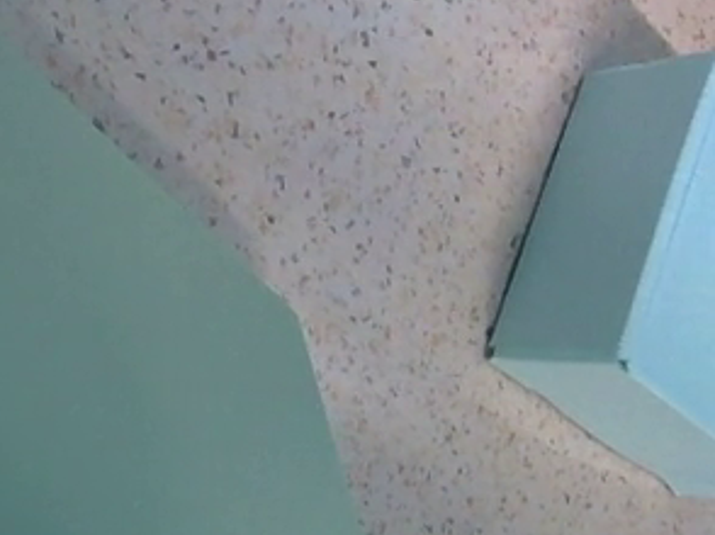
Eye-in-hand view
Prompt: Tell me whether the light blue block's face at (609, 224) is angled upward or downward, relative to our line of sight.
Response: up

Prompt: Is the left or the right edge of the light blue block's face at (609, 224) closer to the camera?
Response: right

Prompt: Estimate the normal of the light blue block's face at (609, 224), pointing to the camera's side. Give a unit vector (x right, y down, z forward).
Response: [-0.61, -0.39, -0.69]

